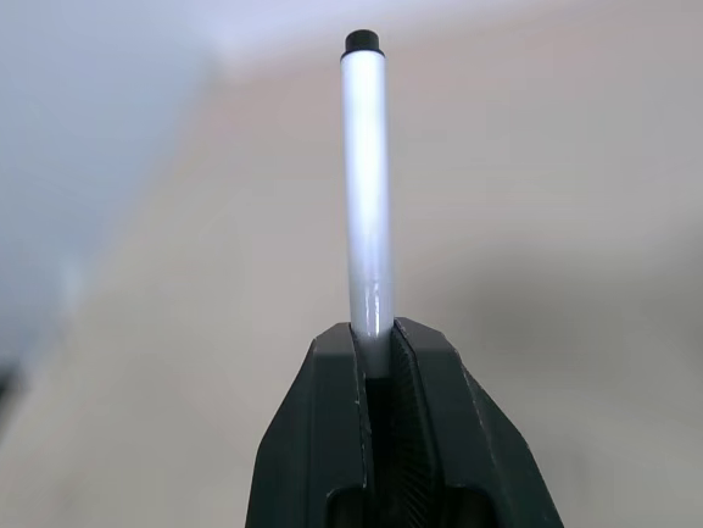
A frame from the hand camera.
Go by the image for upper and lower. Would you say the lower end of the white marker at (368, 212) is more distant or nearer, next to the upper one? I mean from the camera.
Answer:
nearer
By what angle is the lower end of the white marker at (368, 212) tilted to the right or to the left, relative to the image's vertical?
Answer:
2 deg right
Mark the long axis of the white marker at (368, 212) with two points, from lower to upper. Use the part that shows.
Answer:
(374, 377) and (360, 30)
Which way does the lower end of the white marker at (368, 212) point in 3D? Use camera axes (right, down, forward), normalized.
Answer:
(0.04, 0.99, -0.11)
